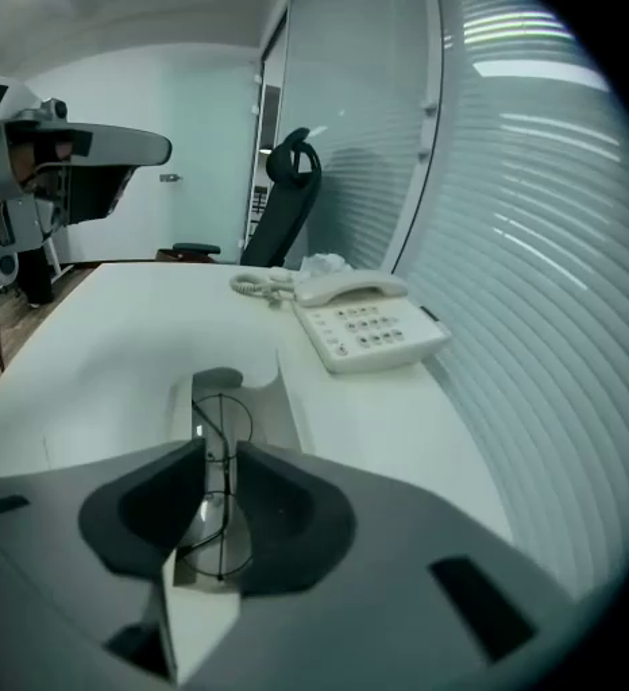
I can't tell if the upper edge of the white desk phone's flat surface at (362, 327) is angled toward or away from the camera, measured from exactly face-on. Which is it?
Away.
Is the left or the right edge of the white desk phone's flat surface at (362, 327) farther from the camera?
Right.
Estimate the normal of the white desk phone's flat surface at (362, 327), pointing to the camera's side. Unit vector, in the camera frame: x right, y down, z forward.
x=0.11, y=-0.68, z=-0.73
